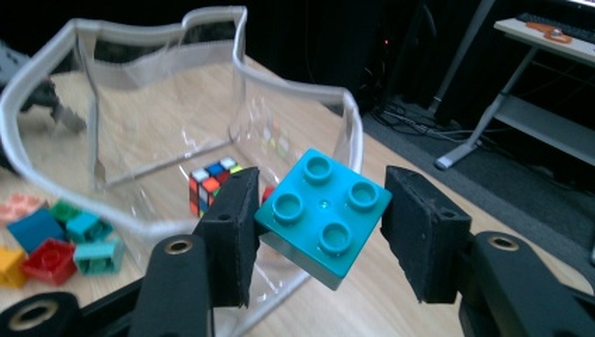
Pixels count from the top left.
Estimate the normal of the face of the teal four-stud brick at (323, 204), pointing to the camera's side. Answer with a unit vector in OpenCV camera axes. [0.03, -0.49, -0.87]
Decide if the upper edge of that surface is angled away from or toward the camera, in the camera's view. Away
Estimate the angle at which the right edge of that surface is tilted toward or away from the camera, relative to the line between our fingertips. Away by 1 deg
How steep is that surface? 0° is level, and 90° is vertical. 22 deg
